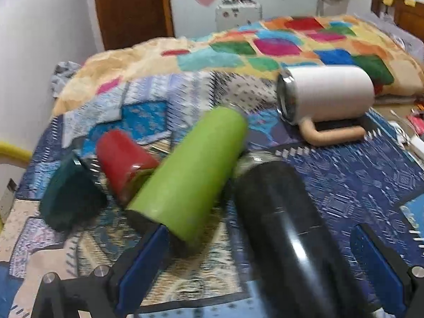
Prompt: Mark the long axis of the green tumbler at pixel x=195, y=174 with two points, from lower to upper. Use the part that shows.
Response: x=155, y=242 and x=239, y=108

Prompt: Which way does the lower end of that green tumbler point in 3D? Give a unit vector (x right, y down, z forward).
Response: [-0.40, 0.64, -0.66]

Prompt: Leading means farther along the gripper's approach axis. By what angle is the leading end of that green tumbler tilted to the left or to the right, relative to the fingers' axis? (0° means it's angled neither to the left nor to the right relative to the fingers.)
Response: 17 degrees to the right

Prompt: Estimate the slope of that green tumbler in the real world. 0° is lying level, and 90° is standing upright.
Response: 1 degree

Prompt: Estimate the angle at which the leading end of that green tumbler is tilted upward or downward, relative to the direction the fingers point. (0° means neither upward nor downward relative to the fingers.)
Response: 27 degrees upward

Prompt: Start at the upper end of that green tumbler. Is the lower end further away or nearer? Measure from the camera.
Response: nearer

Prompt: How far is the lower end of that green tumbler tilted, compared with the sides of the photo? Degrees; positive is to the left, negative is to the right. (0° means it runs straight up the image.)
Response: 32

